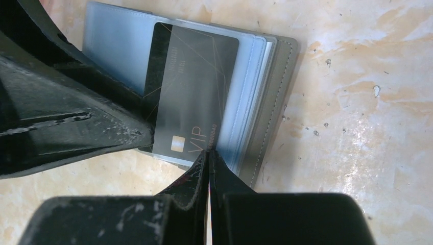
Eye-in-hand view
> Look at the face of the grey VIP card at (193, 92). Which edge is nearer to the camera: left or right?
the right edge
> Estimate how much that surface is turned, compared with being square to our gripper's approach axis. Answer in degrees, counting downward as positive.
-40
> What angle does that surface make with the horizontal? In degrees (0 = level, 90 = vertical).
11 deg
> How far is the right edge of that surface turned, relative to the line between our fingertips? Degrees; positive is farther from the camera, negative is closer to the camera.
-12
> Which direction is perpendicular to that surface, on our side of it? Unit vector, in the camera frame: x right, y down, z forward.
x=-0.21, y=0.16, z=-0.96
